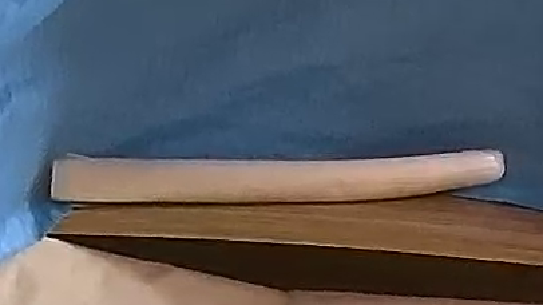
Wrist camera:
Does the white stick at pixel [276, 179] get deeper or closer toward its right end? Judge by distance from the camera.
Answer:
Deeper
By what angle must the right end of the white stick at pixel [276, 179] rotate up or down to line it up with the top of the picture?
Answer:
Turn it 1 deg down
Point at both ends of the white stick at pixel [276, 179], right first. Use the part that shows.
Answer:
[502, 180] and [51, 189]
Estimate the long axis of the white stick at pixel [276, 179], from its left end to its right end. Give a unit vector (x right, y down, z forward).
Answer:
[0.98, 0.00, 0.22]
